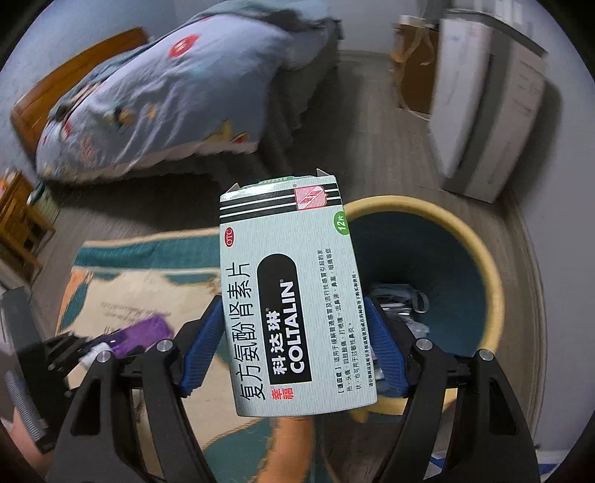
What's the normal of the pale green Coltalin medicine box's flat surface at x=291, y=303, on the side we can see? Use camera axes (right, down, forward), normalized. (-0.11, -0.39, -0.92)
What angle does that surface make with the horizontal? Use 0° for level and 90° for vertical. 11°.
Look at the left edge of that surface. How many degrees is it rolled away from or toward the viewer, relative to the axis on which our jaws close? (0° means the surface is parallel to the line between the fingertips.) 7° away.
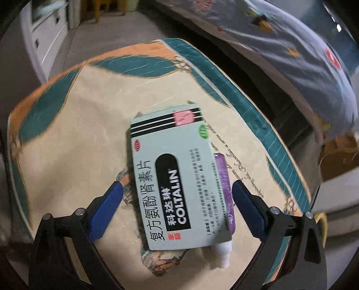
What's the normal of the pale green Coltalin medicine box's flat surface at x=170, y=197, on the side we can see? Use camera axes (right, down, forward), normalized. (-0.20, -0.31, -0.93)
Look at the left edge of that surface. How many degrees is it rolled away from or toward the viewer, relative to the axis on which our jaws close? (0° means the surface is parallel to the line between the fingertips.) 13° away.
